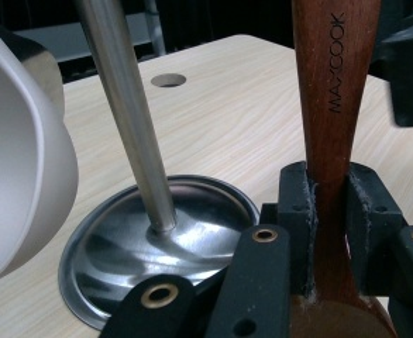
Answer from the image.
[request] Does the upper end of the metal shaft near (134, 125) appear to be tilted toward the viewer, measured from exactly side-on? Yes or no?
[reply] Yes
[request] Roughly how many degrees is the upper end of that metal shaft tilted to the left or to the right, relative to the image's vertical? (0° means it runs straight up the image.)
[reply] Left by 17°
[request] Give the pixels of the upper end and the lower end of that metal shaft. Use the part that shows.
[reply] (96, 0) and (167, 230)
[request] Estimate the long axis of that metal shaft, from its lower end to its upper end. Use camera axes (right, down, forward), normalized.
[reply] [-0.11, -0.76, -0.64]
